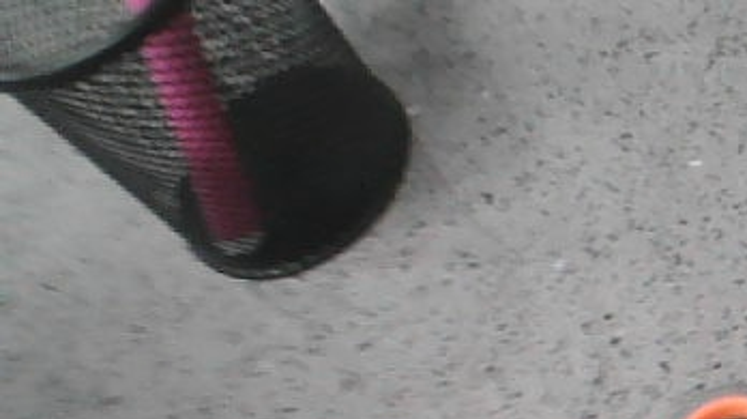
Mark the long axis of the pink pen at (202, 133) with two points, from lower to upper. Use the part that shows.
(242, 243) and (160, 15)
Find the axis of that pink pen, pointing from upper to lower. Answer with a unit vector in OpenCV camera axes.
[0.12, 0.71, 0.69]
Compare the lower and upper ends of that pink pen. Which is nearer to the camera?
Upper
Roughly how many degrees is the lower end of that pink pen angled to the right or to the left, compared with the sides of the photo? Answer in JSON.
{"direction": "right", "degrees": 20}
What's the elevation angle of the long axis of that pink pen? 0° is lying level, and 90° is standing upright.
69 deg
